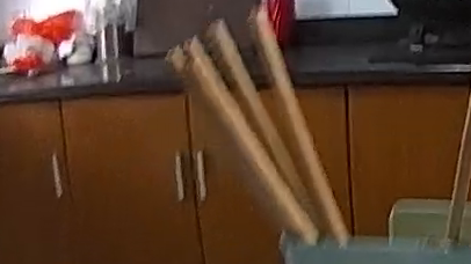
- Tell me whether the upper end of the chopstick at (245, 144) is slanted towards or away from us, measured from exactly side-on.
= Towards
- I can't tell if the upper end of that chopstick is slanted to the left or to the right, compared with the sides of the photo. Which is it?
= Left
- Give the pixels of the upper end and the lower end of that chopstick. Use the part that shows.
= (185, 41) and (309, 245)
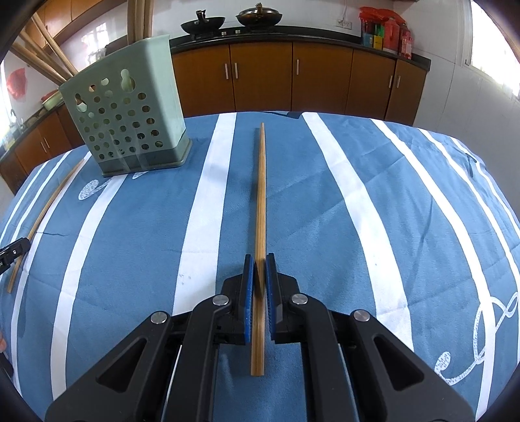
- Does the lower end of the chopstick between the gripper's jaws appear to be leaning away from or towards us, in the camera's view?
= Towards
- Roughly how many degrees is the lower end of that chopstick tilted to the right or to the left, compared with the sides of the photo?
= 1 degree left
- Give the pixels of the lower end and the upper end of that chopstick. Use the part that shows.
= (257, 376) and (262, 122)
